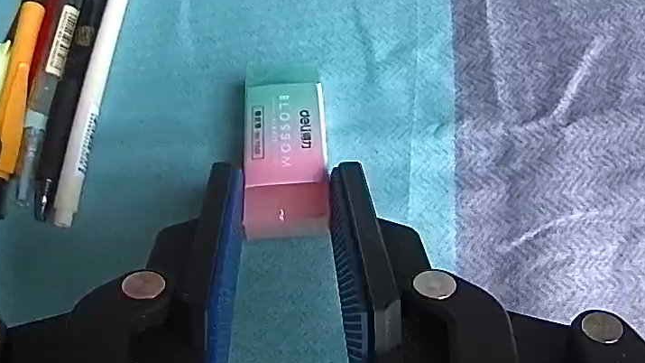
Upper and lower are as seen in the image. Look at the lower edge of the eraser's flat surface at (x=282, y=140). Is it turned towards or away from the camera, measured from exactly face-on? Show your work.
Normal (right, down, forward): [-0.06, -0.60, -0.80]
Result: towards the camera

